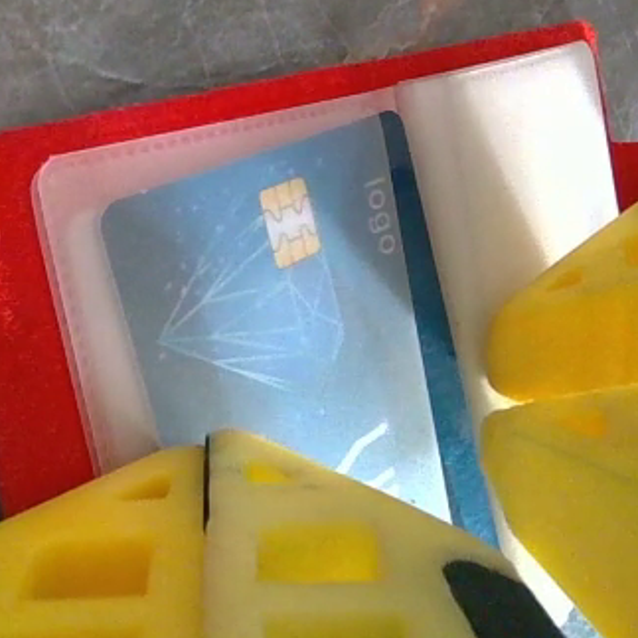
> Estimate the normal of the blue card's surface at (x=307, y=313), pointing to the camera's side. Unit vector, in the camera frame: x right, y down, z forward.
(0.67, 0.04, -0.74)
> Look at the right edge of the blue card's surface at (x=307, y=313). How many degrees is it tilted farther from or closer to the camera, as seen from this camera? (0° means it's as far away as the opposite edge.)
Farther from the camera by 42 degrees
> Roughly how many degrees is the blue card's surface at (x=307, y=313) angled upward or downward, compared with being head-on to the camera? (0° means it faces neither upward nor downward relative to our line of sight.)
Downward by 3 degrees
